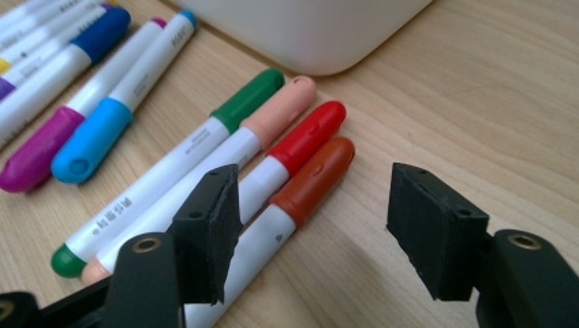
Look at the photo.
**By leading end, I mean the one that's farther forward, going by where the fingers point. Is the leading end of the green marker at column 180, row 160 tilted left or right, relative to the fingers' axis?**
right

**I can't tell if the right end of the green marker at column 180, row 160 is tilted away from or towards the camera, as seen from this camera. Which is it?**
away

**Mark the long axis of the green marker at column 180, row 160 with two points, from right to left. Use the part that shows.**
column 280, row 72 and column 55, row 271

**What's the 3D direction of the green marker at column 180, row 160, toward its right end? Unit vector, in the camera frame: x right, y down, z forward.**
(0.62, -0.68, 0.38)

